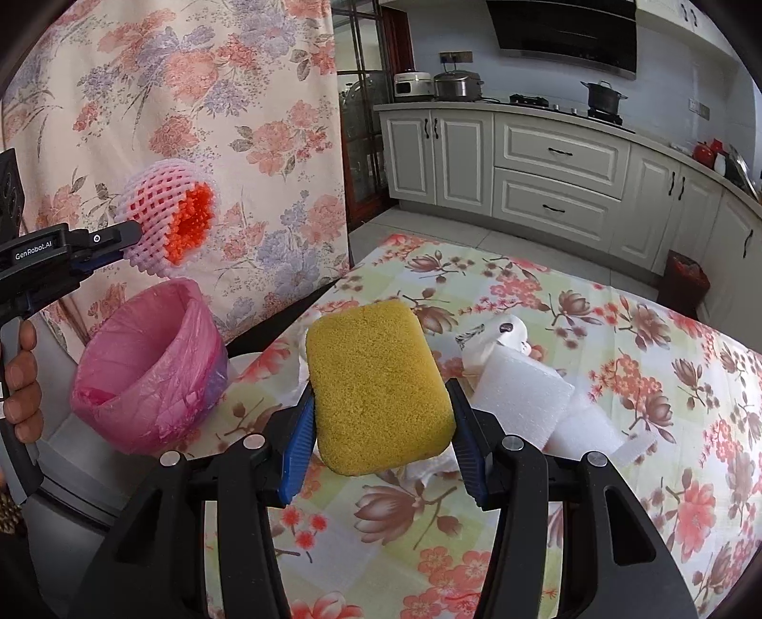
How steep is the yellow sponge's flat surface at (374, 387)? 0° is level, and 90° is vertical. 14°
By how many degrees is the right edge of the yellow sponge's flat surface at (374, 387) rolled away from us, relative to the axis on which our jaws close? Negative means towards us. -6
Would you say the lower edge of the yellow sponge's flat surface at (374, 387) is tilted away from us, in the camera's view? No
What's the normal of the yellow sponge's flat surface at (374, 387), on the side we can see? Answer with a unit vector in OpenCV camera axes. x=-0.10, y=-0.55, z=-0.83
